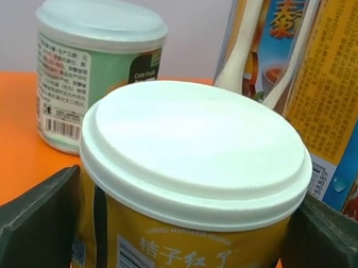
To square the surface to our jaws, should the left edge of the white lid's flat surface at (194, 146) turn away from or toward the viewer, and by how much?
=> Turn it 9° away from the viewer
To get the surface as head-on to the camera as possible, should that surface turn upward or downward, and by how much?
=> Turn it 60° downward
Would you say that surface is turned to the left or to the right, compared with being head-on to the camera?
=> To the right
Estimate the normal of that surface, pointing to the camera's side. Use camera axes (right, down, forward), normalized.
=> x=0.17, y=-0.87, z=-0.47
